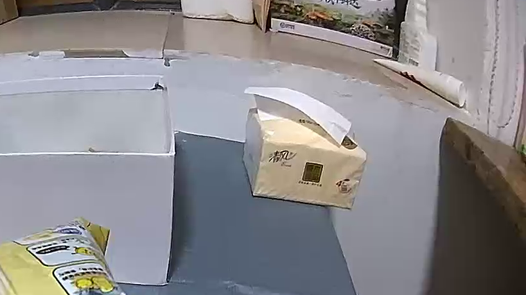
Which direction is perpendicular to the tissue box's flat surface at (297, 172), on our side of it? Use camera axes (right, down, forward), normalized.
[0.17, 0.42, -0.89]
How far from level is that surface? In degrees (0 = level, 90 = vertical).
90 deg
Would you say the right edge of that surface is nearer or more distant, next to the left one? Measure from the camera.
more distant
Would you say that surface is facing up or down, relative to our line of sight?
down
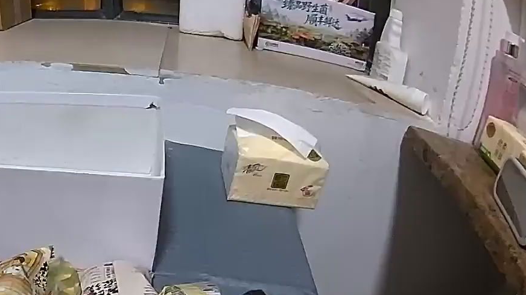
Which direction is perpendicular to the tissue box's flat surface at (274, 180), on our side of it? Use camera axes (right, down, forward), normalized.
[0.21, 0.45, -0.87]
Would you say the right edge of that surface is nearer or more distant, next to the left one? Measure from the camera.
more distant
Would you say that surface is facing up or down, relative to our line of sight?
down
